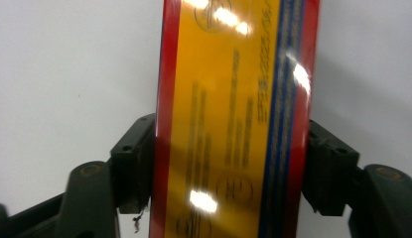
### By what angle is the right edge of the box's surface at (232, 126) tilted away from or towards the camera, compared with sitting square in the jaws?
Towards by 2°

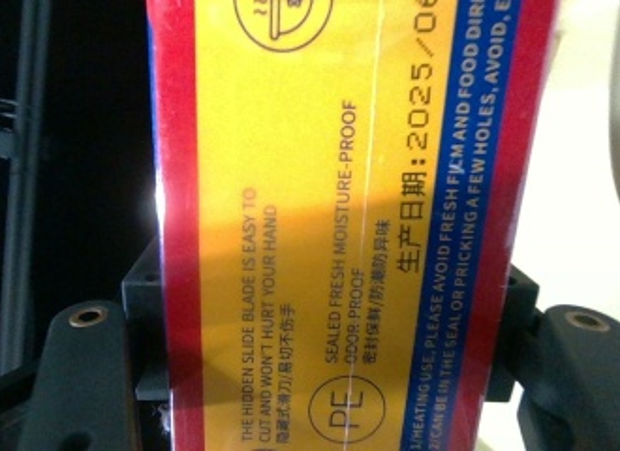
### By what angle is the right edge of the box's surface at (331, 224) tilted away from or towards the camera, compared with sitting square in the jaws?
Towards by 1°

